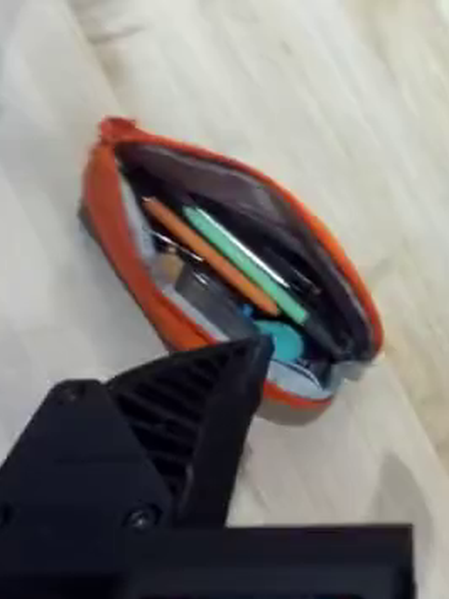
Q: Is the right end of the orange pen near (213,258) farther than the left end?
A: No
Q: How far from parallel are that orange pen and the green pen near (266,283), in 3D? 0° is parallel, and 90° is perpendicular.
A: 5 degrees
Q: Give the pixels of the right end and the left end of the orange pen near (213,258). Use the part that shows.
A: (277,314) and (144,198)
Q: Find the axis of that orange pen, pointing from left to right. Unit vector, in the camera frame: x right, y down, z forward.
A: x=0.74, y=0.67, z=-0.10
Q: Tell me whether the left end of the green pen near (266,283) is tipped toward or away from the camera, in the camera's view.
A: Away
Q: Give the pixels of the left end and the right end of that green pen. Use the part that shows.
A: (186,206) and (342,355)
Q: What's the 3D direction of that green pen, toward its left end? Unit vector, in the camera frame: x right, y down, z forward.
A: x=-0.70, y=-0.69, z=0.18
